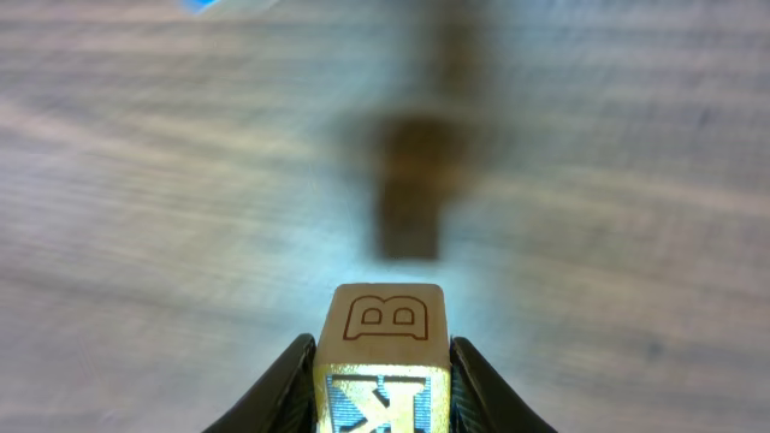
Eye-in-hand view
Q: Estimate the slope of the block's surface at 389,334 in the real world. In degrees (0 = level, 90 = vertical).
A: 88 degrees
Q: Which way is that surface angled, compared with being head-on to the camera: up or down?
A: Up
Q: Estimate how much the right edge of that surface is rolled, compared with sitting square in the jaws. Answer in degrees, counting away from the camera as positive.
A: -3
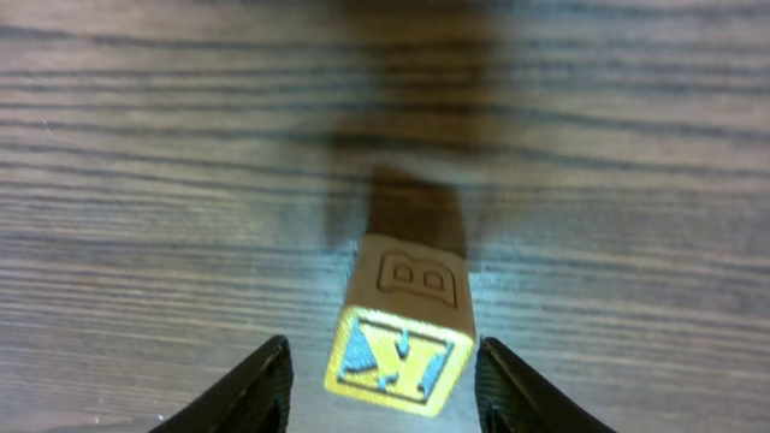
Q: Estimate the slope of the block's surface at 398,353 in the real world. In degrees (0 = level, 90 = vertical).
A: 6 degrees
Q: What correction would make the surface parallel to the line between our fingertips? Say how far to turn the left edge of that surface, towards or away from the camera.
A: Turn it towards the camera by 4 degrees
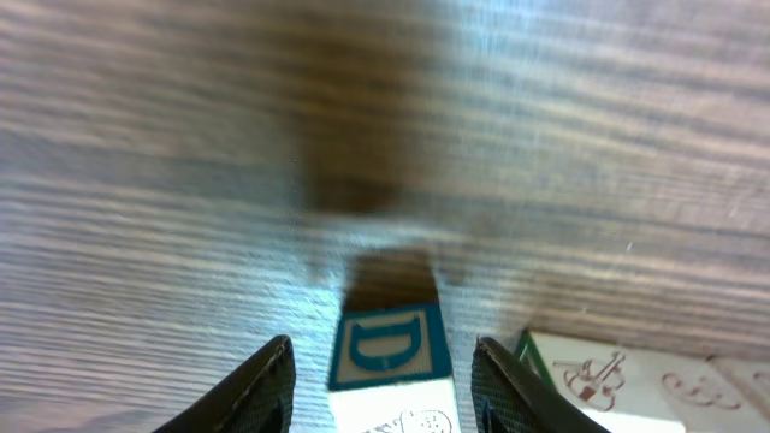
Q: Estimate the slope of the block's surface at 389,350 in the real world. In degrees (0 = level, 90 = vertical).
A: 88 degrees
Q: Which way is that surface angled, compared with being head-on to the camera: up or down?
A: Up
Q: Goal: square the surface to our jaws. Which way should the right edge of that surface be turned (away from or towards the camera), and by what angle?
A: Turn it away from the camera by 11 degrees
